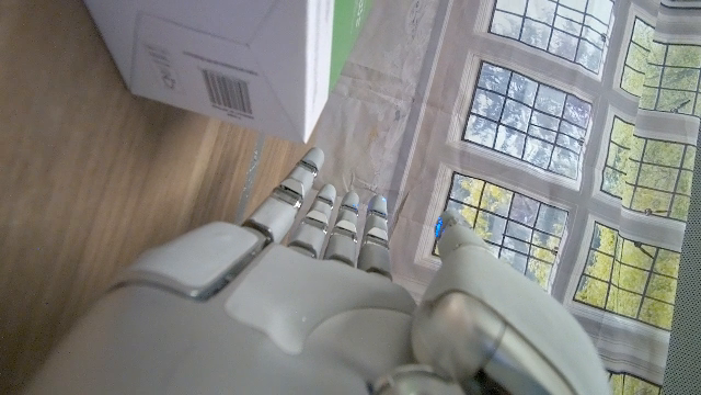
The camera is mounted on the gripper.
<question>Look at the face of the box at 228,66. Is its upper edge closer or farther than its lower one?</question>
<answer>Closer</answer>
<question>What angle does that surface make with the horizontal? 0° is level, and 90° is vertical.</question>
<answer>90 degrees</answer>
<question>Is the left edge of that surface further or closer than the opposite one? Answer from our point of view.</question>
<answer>Further</answer>
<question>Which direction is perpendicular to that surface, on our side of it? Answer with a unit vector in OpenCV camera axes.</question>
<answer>(-0.21, 0.76, -0.61)</answer>
